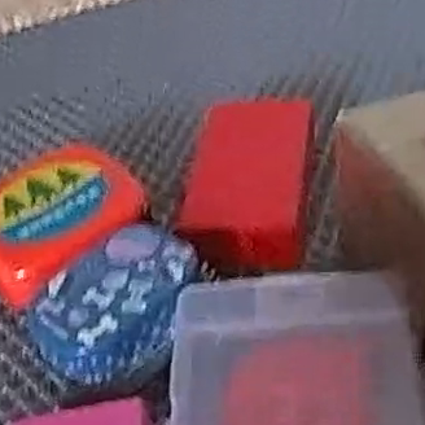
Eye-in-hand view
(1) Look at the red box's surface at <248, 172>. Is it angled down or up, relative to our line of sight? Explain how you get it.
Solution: Normal (right, down, forward): (-0.08, -0.74, -0.66)
Result: up
